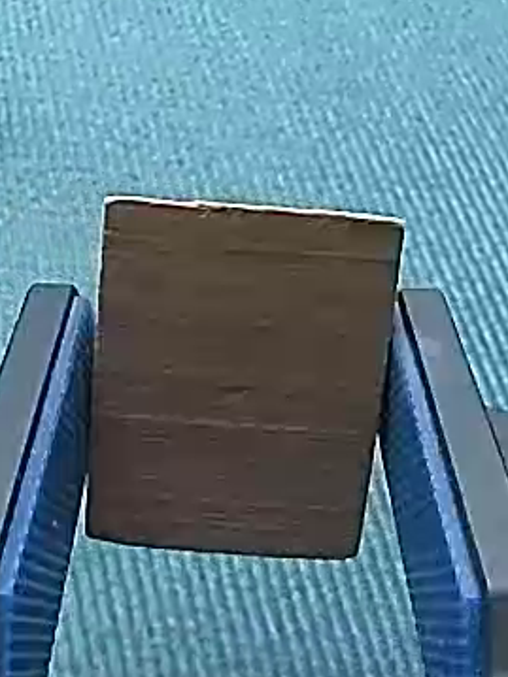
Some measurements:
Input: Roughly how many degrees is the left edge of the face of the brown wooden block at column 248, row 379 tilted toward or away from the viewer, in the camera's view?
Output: Away by 2 degrees.
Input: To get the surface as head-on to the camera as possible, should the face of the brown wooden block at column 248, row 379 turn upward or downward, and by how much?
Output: Turn it up by 21 degrees.
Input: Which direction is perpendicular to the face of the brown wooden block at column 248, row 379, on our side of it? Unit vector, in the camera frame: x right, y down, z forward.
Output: [-0.02, 0.33, -0.94]
